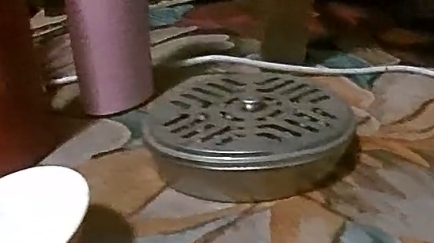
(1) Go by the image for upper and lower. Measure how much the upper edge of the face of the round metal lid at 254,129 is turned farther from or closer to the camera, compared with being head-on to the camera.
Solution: Farther by 60°
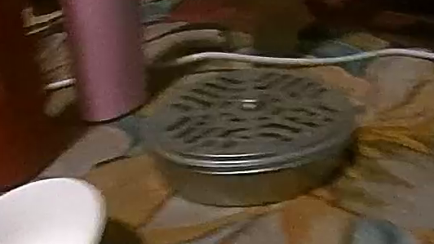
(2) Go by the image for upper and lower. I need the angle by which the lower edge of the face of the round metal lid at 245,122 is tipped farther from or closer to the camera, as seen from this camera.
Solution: Closer by 60°
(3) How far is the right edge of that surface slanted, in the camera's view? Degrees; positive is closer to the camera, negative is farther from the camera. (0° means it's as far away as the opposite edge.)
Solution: 4
